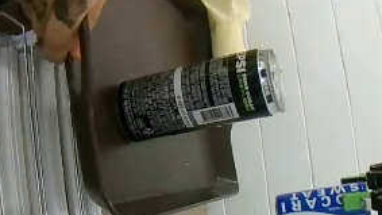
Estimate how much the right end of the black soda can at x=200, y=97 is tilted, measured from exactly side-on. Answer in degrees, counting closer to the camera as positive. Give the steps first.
Ends: right x=282, y=81; left x=119, y=116
Axis, left to right (right, down, forward): (0.94, -0.21, -0.27)
Result: 15

